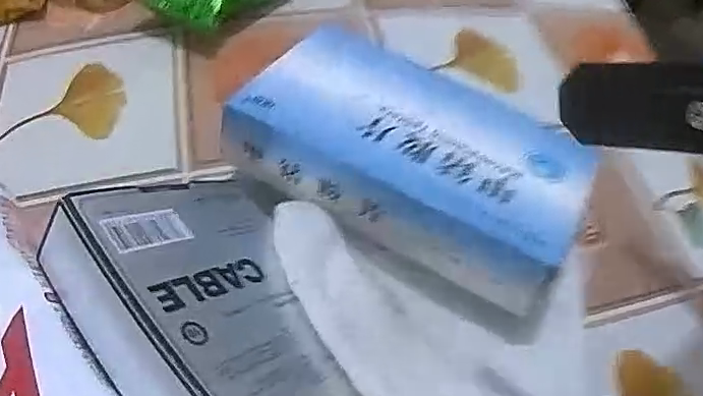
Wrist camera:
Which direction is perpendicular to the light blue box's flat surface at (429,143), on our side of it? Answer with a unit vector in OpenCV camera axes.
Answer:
[0.11, -0.64, -0.76]
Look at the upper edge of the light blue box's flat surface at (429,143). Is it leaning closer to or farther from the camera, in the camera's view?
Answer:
Farther.
